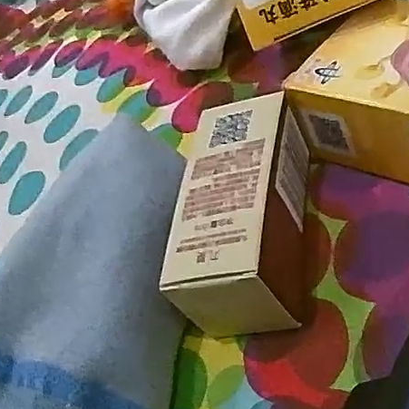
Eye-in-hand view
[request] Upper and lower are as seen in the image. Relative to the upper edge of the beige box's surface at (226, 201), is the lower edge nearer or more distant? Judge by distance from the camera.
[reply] Nearer.
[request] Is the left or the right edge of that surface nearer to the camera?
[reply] Right.
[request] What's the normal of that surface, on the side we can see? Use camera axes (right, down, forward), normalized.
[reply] (-0.46, -0.60, -0.65)
